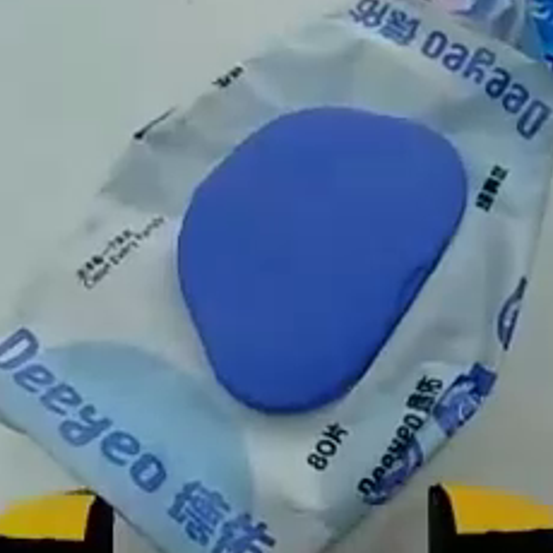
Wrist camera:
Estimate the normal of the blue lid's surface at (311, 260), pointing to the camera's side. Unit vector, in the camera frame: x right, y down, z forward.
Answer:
x=0.08, y=-0.25, z=-0.96
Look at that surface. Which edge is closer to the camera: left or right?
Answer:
Left
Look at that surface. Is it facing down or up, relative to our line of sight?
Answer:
Up
